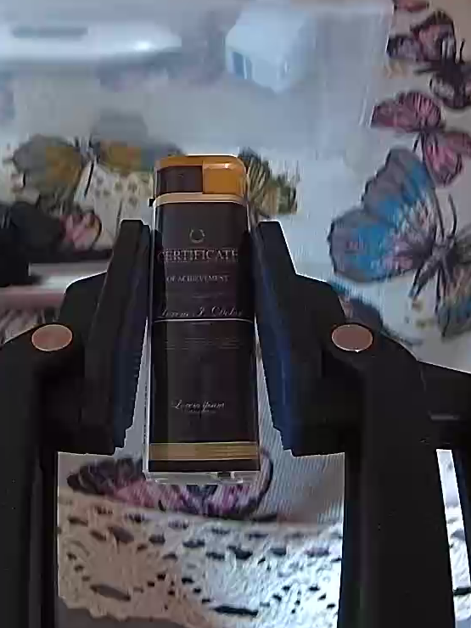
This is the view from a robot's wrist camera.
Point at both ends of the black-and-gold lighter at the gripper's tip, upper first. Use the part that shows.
(x=206, y=155) and (x=200, y=481)
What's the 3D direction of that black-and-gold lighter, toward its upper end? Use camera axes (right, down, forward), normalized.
[-0.02, -0.94, 0.34]
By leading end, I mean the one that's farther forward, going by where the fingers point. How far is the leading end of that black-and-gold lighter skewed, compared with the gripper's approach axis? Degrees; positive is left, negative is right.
-1
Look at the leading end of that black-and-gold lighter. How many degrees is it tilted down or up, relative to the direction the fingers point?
up by 33 degrees
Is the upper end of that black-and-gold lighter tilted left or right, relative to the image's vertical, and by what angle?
right by 1 degree
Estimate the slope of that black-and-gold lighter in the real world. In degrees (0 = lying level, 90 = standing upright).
7 degrees
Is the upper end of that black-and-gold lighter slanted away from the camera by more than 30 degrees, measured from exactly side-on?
nope
